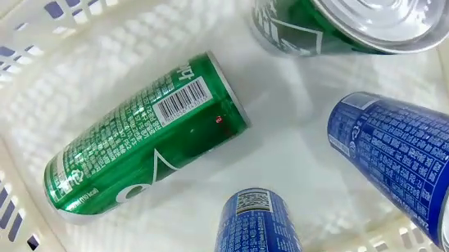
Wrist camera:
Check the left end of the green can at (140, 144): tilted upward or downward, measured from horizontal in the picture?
Down
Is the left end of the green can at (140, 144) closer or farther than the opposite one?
Farther
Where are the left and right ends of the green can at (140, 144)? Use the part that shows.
(54, 207) and (232, 87)
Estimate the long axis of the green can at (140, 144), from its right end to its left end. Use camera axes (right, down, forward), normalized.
[-0.86, 0.49, 0.10]
